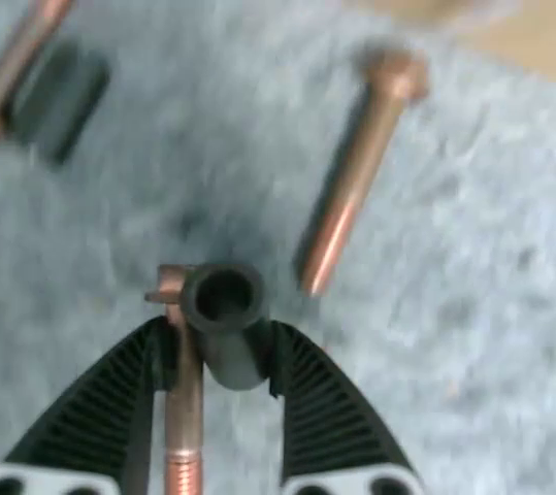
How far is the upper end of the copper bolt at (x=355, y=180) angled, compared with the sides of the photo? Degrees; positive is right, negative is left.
23

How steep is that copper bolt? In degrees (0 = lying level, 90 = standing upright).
5°

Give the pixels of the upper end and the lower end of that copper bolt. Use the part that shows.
(x=409, y=52) and (x=307, y=293)

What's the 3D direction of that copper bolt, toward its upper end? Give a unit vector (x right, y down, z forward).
(0.38, -0.92, 0.00)

